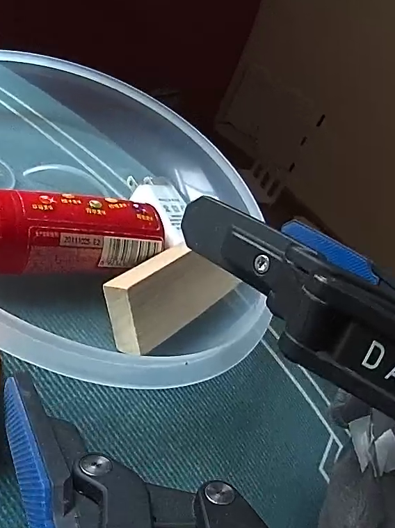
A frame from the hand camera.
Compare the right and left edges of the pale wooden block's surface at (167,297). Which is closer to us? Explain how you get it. Normal (right, down, forward): x=0.78, y=-0.02, z=-0.63
Result: Left
